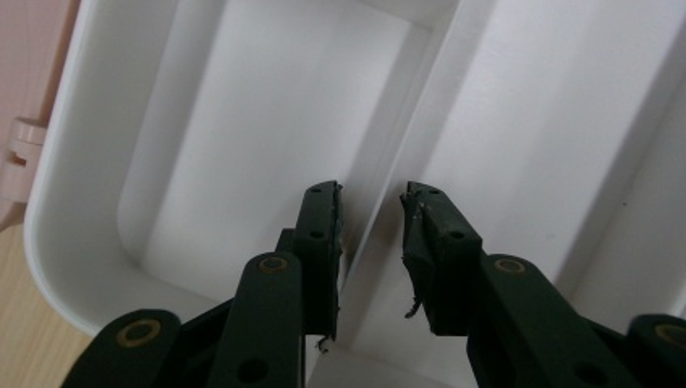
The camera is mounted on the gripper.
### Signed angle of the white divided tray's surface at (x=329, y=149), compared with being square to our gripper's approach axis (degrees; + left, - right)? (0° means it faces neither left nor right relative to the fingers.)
0

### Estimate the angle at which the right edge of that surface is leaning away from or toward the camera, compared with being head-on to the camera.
toward the camera by 2°

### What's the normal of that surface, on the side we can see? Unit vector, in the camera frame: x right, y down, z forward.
[0.01, 0.15, -0.99]

